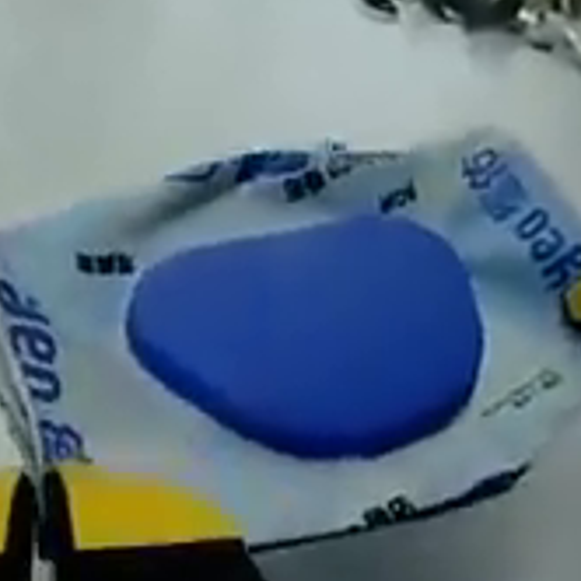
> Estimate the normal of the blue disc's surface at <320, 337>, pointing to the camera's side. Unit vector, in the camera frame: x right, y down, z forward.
[0.28, -0.69, -0.67]
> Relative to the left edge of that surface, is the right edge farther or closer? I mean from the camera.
Farther
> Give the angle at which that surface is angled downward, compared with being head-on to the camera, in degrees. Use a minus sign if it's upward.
-42
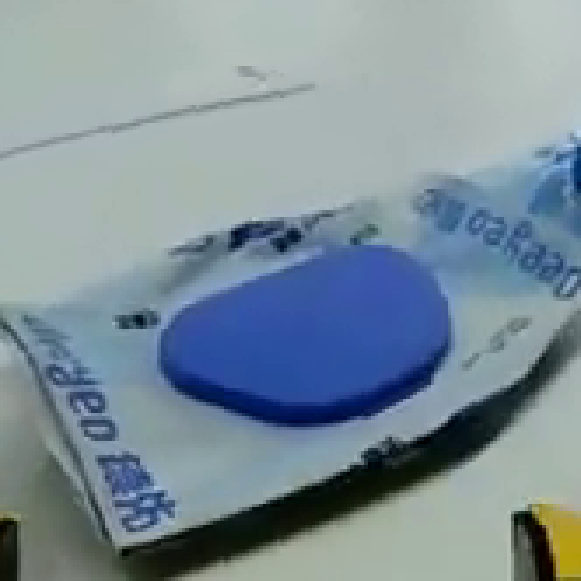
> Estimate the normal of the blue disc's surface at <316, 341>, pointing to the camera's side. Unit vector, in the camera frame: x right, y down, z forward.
[0.07, -0.80, -0.59]
